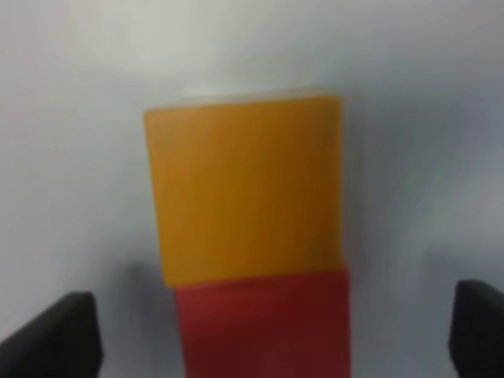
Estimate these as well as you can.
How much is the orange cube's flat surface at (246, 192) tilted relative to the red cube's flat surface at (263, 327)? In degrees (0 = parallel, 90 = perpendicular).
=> 1 degree
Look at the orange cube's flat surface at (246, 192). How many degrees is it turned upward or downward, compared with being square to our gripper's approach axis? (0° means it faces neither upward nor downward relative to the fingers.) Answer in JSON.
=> {"direction": "up", "degrees": 7}
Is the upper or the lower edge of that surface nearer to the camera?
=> Upper
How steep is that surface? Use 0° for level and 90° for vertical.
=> 1 degree
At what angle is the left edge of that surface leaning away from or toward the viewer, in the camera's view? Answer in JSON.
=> {"direction": "toward", "degrees": 2}
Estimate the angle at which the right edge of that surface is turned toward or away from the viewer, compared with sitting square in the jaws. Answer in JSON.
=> {"direction": "away", "degrees": 1}
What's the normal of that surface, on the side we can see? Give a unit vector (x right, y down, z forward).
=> [0.05, 0.26, -0.96]
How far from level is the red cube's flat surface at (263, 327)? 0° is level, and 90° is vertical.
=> 2 degrees
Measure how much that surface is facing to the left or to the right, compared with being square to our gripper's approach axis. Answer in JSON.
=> {"direction": "right", "degrees": 1}
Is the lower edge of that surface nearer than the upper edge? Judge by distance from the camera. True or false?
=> False
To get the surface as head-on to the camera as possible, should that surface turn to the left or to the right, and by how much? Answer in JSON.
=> {"turn": "left", "degrees": 5}
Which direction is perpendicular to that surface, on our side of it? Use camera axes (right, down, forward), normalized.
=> [0.05, 0.28, -0.96]
